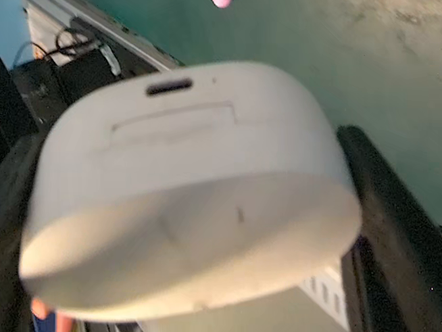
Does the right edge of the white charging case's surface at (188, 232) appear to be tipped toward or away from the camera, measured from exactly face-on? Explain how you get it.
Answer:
Normal (right, down, forward): x=0.17, y=0.78, z=-0.60
Result: Away from the camera
